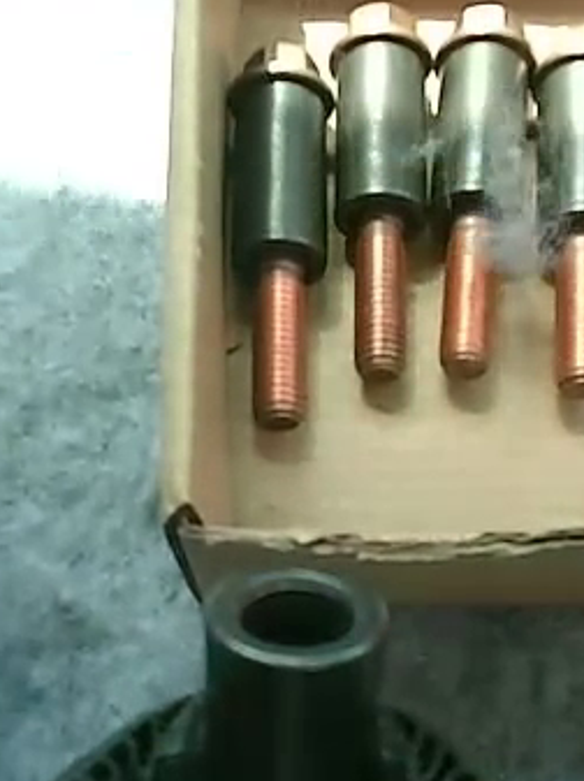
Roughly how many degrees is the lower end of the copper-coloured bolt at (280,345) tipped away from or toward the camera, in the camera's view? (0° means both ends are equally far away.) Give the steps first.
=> Ends: lower (279,429); upper (281,258)
Axis, upper to lower (right, down, forward): [-0.01, 0.94, -0.35]
Result: toward the camera by 23°
